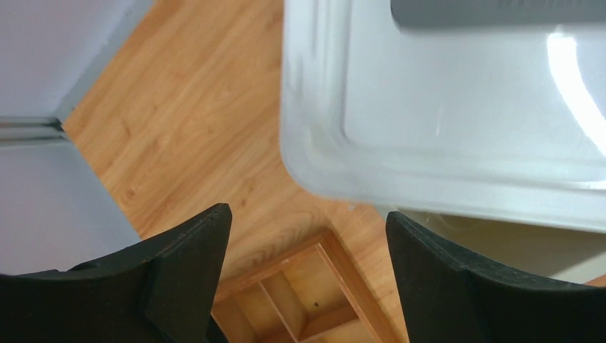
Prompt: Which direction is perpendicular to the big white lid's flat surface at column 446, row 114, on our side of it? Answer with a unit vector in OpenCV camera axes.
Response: x=-0.34, y=0.17, z=-0.92

